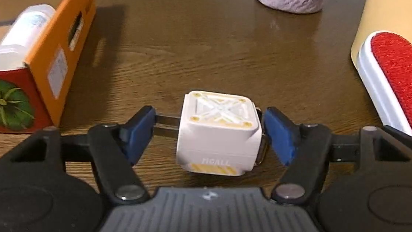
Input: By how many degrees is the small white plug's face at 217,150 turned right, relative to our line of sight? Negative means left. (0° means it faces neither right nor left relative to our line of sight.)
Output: -2
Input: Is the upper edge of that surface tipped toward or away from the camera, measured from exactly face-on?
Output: Toward.
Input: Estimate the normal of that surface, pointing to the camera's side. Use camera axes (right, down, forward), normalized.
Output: [-0.08, 0.37, -0.93]
